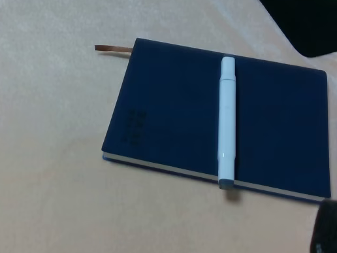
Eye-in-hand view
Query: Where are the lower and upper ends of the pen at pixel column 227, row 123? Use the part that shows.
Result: column 225, row 188 and column 228, row 57
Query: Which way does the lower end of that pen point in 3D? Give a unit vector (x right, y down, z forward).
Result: x=-0.09, y=0.83, z=-0.55
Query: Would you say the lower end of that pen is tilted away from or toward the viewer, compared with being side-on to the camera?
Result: Toward the viewer.
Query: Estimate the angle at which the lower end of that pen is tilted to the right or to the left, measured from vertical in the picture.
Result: 1 deg to the left.
